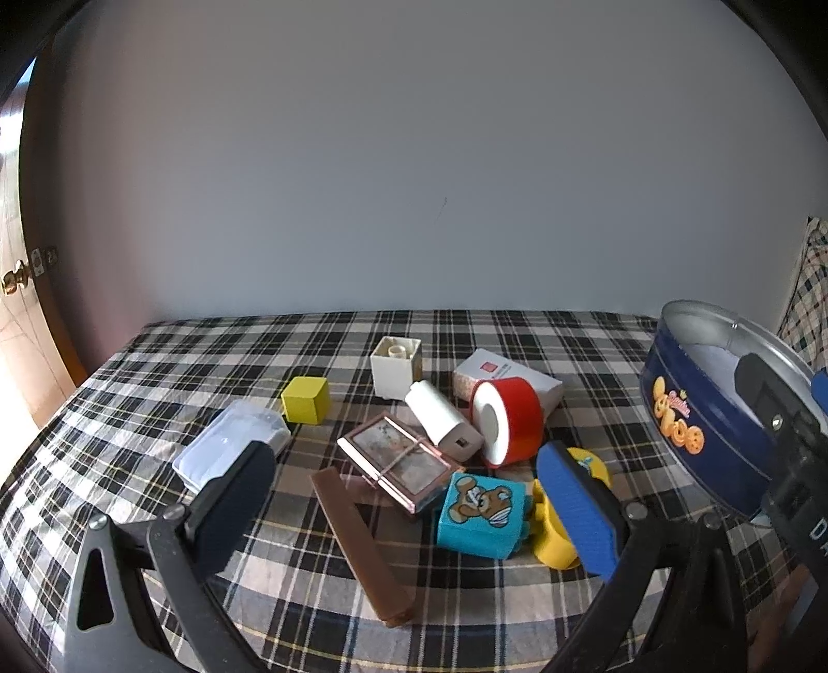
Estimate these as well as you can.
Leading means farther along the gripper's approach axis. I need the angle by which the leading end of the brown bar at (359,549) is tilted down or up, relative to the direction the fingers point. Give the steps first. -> Ends: upper (320,470); lower (404,622)
Axis, lower to upper (right, down, forward): (-0.51, -0.38, 0.77)
Fingers: (-0.04, -0.21, 0.98)
Result: Up by 13 deg
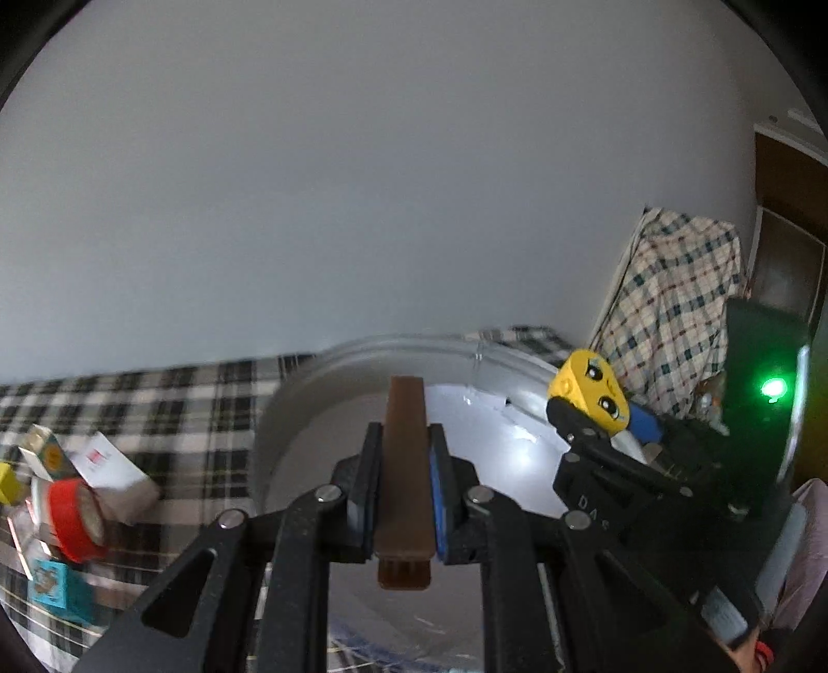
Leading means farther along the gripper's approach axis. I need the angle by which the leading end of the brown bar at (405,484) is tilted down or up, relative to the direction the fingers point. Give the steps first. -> Ends: upper (407,376); lower (403,589)
Axis, lower to upper (right, down, forward): (-0.01, -0.43, 0.90)
Fingers: (-0.04, -0.21, 0.98)
Result: Up by 13 deg
